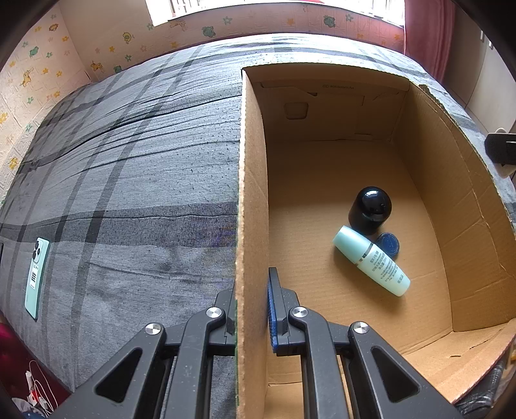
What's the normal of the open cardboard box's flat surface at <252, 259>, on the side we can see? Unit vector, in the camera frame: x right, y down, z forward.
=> (0.95, -0.17, -0.26)
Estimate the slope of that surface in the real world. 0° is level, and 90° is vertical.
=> 76°
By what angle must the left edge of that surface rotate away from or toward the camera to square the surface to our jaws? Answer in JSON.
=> {"turn": "away", "degrees": 70}
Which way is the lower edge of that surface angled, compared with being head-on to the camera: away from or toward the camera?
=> Toward
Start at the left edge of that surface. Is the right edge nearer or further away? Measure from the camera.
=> Further away
